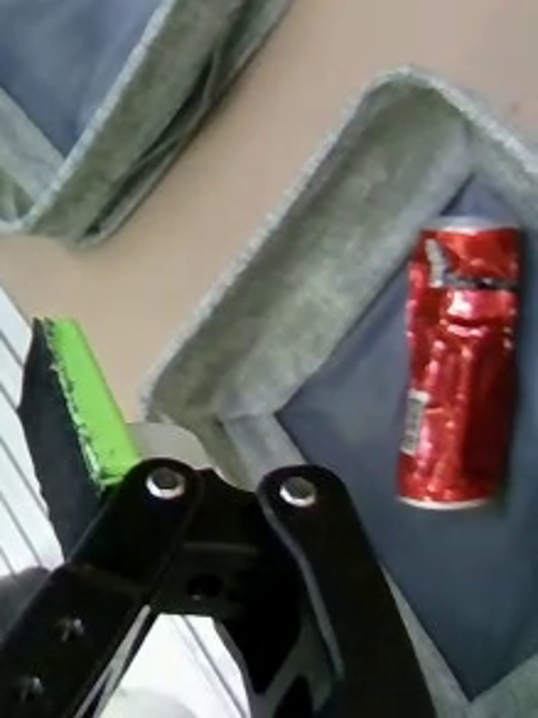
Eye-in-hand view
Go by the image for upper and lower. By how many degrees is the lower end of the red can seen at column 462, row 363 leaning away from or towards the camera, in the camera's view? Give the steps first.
Ends: lower column 445, row 509; upper column 467, row 217
Axis, upper to lower (right, down, forward): [-0.07, 1.00, -0.02]
Result: Towards the camera by 1 degree
